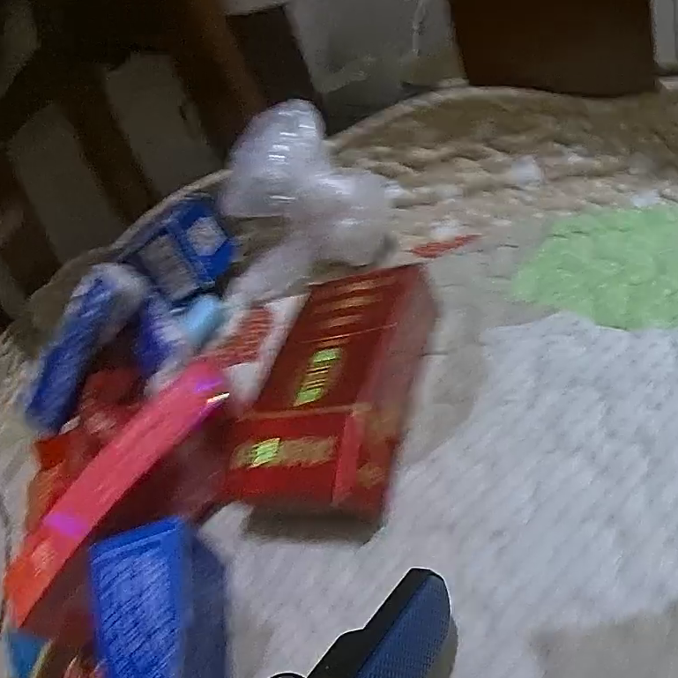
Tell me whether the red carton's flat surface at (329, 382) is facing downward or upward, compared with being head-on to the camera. up
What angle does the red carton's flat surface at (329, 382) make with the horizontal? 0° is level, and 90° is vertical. 3°
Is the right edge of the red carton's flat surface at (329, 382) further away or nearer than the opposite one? nearer
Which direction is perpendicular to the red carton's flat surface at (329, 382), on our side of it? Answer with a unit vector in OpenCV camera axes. [-0.48, -0.65, -0.59]
